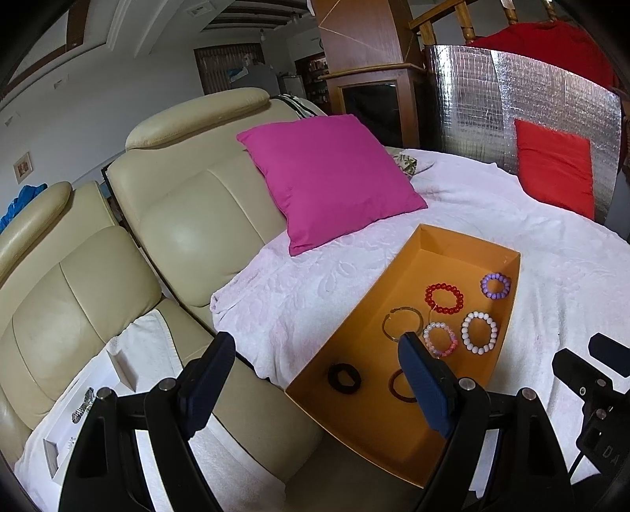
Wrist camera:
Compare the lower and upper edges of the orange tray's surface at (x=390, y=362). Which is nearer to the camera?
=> the lower edge
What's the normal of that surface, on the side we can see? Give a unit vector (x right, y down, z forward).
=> x=-0.26, y=-0.76, z=-0.60
